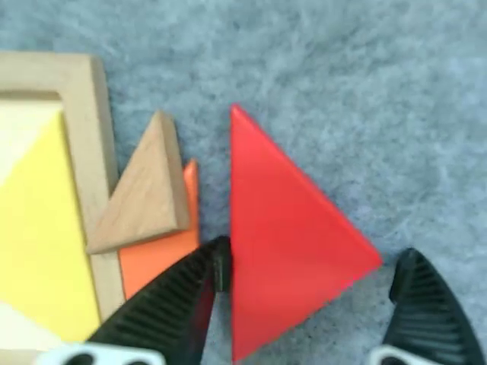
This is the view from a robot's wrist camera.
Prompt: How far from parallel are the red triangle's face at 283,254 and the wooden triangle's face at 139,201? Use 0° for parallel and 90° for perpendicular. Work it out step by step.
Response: Normal (right, down, forward): x=-0.12, y=0.30, z=-0.95
Other normal: x=-0.39, y=-0.01, z=-0.92
Result: 24°

